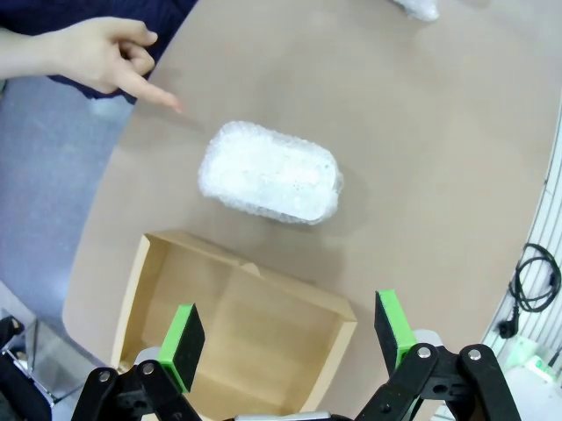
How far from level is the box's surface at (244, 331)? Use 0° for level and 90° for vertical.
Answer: 1°
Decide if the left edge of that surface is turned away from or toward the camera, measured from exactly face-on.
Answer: away
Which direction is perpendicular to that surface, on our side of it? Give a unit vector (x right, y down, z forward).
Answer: (-0.07, -0.02, -1.00)
